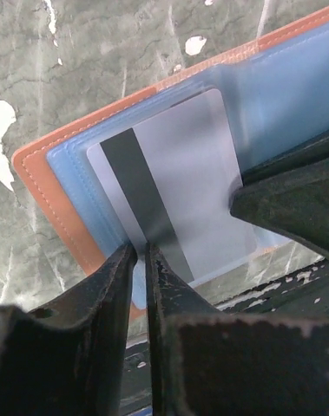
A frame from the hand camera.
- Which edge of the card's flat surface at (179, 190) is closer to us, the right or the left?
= the left edge
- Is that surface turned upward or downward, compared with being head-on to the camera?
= downward
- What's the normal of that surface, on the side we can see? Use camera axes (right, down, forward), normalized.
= (0.29, 0.47, -0.83)
